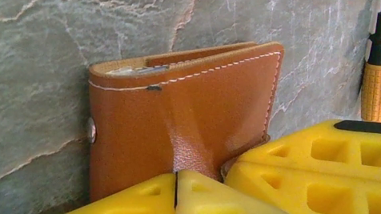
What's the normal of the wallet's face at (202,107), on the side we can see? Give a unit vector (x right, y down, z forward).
x=0.71, y=0.32, z=-0.63
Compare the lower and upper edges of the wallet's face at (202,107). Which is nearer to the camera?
The upper edge
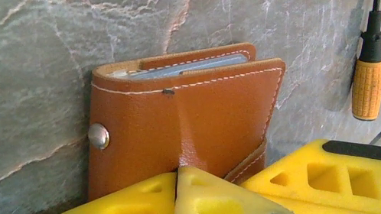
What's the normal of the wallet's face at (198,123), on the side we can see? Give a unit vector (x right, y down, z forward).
x=0.63, y=0.39, z=-0.67
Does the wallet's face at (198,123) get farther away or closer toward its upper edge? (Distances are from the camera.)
Closer
